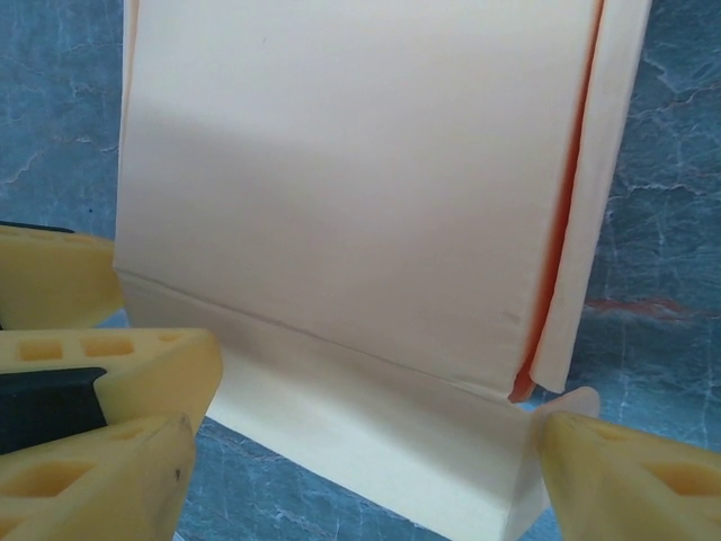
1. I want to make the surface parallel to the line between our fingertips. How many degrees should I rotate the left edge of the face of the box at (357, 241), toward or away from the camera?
Turn it toward the camera by 27 degrees.
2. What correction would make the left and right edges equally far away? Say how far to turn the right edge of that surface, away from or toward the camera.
Turn it away from the camera by 28 degrees.
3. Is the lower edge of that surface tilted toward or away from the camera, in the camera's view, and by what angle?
0 degrees.
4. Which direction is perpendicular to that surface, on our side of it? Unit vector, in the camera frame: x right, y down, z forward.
(-0.47, 0.05, -0.88)
